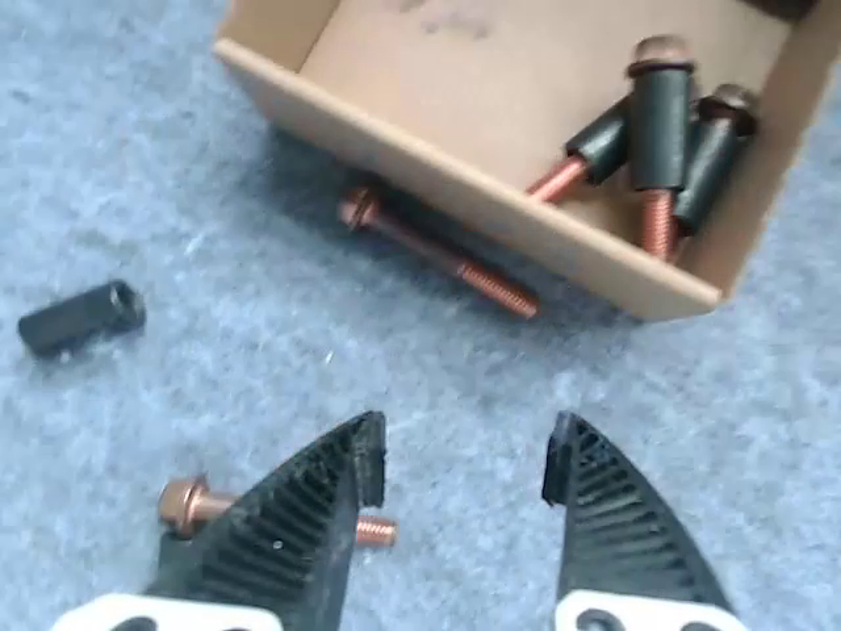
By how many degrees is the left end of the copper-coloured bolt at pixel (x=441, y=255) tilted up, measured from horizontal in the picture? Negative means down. 30
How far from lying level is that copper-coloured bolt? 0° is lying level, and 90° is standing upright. 4°
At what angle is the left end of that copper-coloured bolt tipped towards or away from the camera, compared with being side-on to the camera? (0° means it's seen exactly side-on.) 2° away
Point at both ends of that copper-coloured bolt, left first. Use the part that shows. (x=344, y=198) and (x=537, y=311)
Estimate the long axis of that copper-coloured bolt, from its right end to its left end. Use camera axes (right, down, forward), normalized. x=-0.86, y=-0.51, z=0.02
